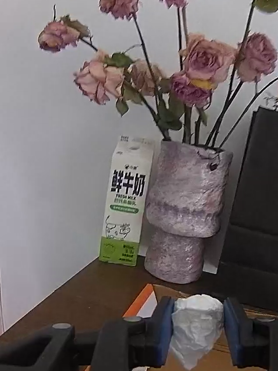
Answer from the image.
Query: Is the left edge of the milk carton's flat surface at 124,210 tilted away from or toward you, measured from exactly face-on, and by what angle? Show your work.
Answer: Normal (right, down, forward): (-0.09, 0.14, -0.99)
Result: 7° away from me.
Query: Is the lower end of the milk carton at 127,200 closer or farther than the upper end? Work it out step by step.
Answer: Ends: lower 119,264; upper 136,137
Axis, upper to lower (right, down, forward): (-0.14, 0.98, 0.14)
Result: Farther.
